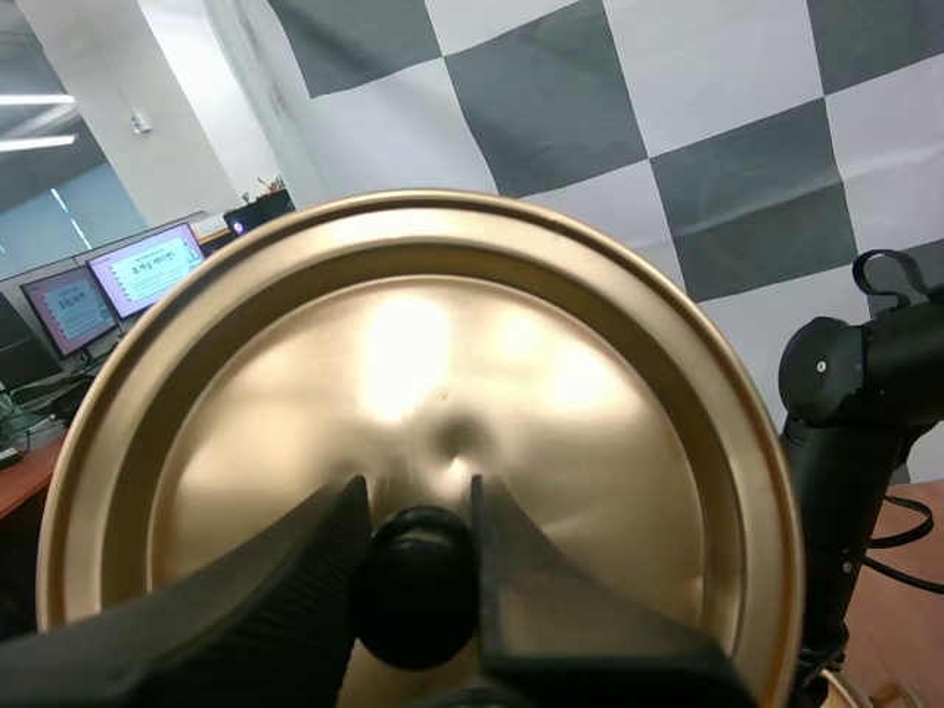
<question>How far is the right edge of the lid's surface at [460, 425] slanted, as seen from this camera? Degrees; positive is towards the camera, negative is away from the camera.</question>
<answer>2</answer>
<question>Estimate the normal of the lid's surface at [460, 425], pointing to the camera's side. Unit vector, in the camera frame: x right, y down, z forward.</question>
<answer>[-0.02, -0.16, -0.99]</answer>
